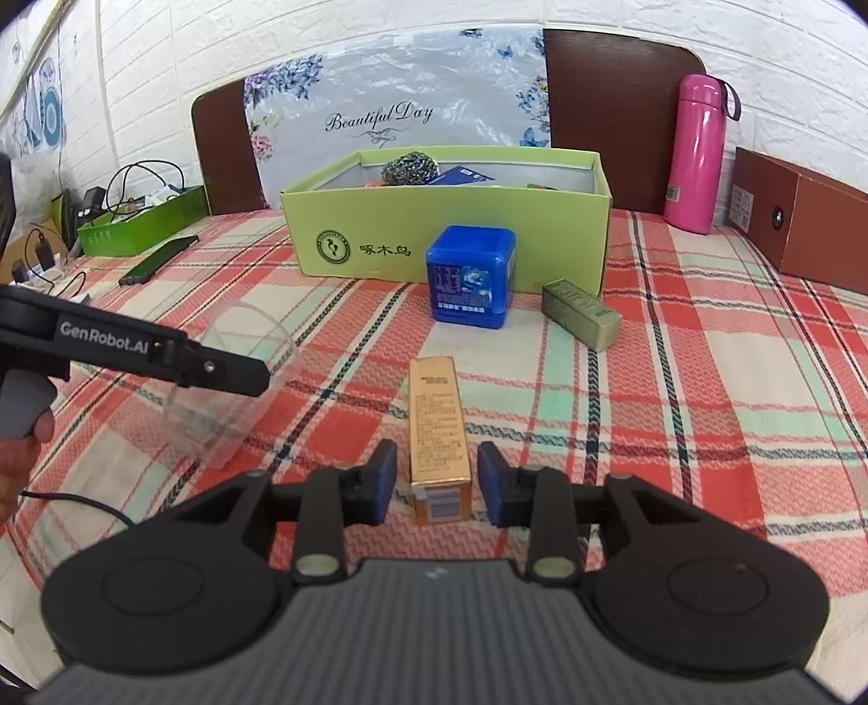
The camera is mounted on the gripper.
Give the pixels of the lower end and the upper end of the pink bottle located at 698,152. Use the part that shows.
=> 683,230 and 707,74
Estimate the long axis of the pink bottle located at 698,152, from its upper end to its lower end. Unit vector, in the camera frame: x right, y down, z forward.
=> (-0.10, 0.87, 0.48)
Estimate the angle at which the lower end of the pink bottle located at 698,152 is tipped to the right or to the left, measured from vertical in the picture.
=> 9° to the left.
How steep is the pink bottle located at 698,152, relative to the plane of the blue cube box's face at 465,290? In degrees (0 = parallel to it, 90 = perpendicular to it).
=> 10°.
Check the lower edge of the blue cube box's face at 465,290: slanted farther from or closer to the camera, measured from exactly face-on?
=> Farther from the camera.
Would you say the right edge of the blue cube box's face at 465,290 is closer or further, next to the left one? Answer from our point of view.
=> Closer.
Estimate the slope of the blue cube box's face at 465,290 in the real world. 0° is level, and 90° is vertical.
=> 90°.
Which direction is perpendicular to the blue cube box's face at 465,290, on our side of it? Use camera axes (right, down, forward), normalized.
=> (-0.31, 0.59, -0.75)
